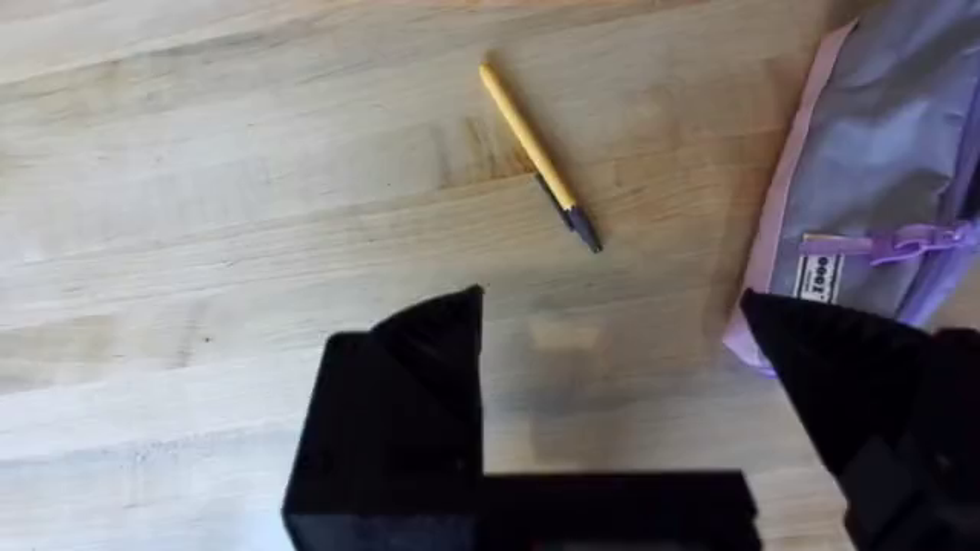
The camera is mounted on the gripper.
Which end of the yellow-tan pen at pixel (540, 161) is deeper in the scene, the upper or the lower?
The upper end.

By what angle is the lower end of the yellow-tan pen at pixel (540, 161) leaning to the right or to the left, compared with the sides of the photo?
To the right by 31 deg.

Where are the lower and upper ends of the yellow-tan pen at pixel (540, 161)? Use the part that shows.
(596, 253) and (481, 64)

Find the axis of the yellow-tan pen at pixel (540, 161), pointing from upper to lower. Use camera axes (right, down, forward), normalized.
[0.50, 0.86, -0.12]

